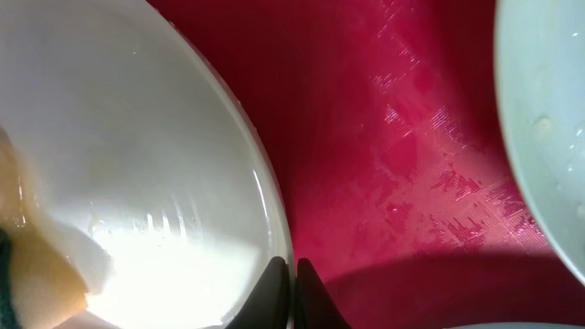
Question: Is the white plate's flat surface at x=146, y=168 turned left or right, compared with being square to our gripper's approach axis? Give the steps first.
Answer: Normal (right, down, forward): (-0.22, 0.36, -0.91)
Fingers: (0.00, -0.42, 0.91)
Result: left

